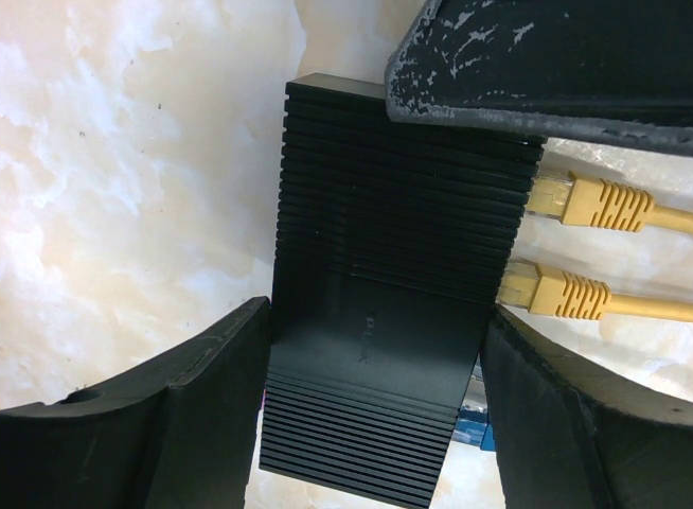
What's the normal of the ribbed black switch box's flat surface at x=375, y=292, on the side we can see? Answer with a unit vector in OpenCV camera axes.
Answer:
[-0.20, 0.42, -0.88]
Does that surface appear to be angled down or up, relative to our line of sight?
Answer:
Down.
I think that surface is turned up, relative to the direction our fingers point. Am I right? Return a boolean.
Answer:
True
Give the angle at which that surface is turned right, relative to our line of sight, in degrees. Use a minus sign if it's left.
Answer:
-10
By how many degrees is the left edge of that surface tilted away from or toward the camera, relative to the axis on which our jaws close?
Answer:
9° away from the camera.
